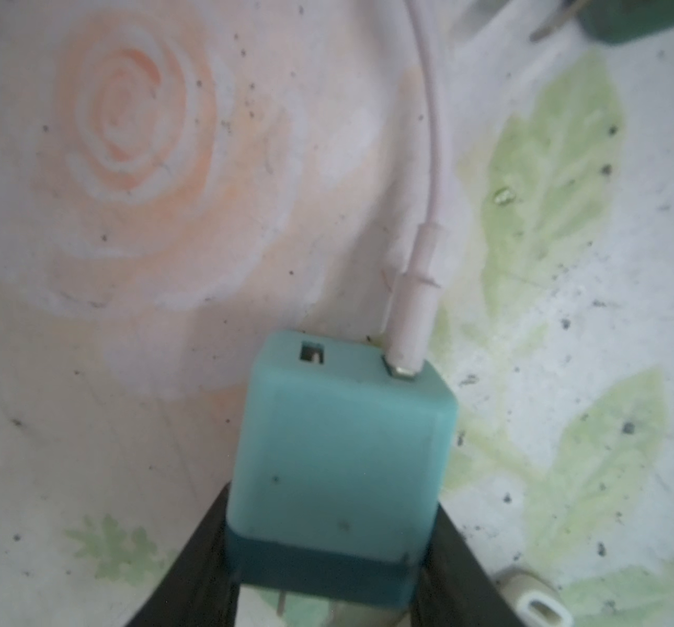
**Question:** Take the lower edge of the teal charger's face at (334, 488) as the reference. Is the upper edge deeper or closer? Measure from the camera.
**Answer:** closer

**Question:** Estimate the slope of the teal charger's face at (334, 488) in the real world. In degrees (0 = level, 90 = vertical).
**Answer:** 6°

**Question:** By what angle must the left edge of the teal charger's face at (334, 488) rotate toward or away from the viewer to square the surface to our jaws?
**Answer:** turn it 1° toward the viewer

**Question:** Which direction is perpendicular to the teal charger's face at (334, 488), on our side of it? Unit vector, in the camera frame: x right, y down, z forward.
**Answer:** [0.03, 0.17, -0.99]

